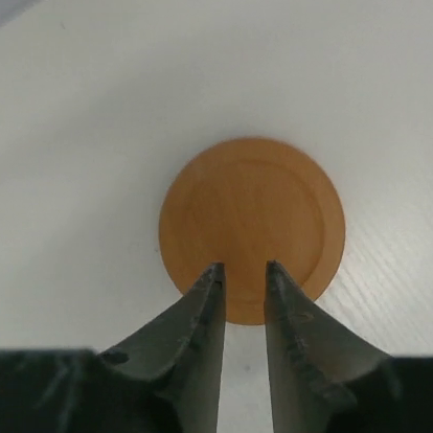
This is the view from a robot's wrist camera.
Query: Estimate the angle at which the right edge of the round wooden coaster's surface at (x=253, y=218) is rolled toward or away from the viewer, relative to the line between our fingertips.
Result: 3° toward
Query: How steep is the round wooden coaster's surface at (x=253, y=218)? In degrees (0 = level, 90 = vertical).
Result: 1°
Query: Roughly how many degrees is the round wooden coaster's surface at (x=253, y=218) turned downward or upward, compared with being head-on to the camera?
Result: 1° up
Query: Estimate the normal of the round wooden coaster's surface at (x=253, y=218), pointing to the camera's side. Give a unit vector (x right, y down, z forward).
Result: x=-0.13, y=-0.02, z=-0.99
